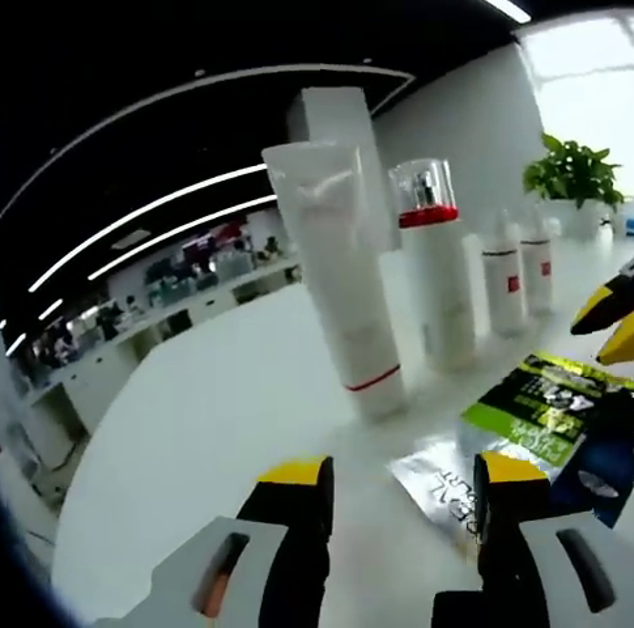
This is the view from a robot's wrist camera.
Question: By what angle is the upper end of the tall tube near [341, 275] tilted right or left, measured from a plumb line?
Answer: 0°.

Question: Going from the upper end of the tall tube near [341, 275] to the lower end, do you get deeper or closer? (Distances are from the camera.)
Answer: Deeper.

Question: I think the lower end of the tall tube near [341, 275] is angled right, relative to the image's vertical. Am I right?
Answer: Yes.

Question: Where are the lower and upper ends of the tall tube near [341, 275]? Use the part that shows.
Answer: [382, 415] and [307, 135]

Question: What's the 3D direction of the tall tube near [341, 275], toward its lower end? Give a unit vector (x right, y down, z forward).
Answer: (0.30, 0.93, 0.21)

